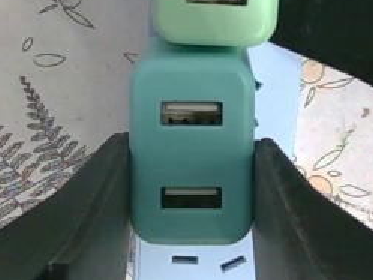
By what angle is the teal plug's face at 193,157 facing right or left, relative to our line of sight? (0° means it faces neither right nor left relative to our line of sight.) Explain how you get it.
Normal (right, down, forward): (-0.01, 0.29, -0.96)
Result: 0°
